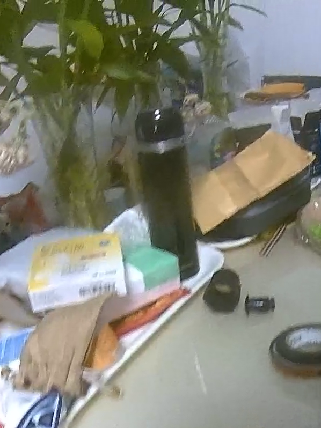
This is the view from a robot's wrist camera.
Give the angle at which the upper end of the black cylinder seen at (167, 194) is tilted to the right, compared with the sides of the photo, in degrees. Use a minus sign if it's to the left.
-11

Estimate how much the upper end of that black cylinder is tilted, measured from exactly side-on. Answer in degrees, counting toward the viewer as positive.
17

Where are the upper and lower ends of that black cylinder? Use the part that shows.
(151, 109) and (185, 279)

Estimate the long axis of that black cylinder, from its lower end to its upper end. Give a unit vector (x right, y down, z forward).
[-0.21, -0.92, -0.32]

